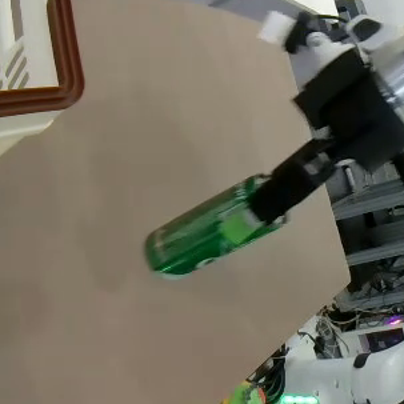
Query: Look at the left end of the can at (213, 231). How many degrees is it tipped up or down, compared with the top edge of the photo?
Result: 26 degrees down
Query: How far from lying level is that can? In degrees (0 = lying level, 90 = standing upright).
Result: 81 degrees
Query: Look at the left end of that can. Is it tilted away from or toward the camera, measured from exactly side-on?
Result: away
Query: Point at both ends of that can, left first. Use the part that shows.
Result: (148, 264) and (278, 199)
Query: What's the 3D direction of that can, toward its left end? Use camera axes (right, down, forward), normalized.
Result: [-0.71, 0.38, 0.59]
